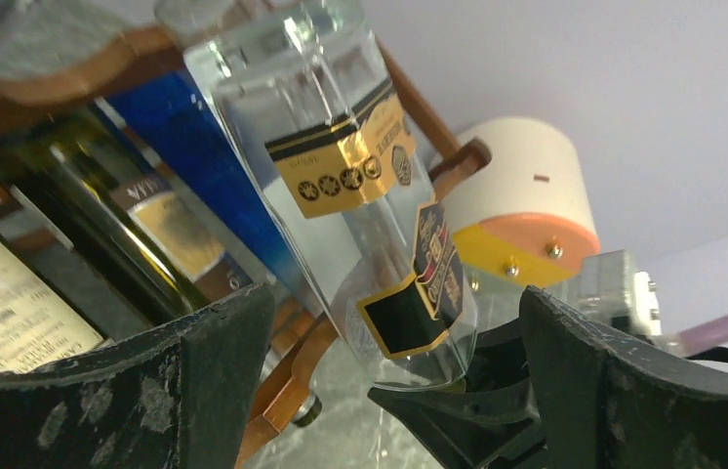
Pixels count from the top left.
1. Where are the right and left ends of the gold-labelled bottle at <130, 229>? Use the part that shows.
<215, 311> and <24, 127>
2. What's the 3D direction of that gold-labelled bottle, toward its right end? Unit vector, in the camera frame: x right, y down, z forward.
[0.64, 0.75, 0.16]
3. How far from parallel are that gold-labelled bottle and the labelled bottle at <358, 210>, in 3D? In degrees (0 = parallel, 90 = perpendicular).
20°.
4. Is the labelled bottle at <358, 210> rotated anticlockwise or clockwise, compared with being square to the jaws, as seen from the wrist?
Anticlockwise.
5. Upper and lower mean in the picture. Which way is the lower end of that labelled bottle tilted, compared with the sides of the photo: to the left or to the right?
Right.
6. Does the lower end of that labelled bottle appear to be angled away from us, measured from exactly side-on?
Yes.
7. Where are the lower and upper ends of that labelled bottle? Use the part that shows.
<441, 388> and <266, 13>
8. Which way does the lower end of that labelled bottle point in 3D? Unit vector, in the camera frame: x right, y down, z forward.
[0.39, 0.83, 0.40]
